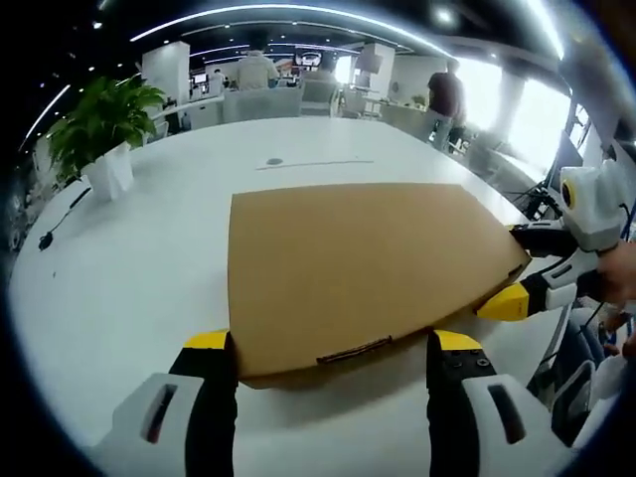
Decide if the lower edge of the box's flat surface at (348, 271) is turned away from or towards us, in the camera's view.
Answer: Towards.
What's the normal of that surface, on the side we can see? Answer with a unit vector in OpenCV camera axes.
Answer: x=0.06, y=-0.71, z=-0.70
